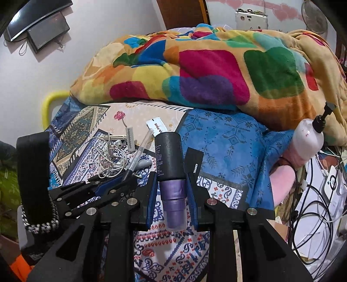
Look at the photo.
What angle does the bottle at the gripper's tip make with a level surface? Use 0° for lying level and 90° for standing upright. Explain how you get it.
Ends: upper (166,132); lower (178,231)
Axis, lower to upper (right, down, forward): x=-0.12, y=-0.96, z=0.25
Up: x=-0.25, y=-0.54, z=-0.80
Result: 21 degrees
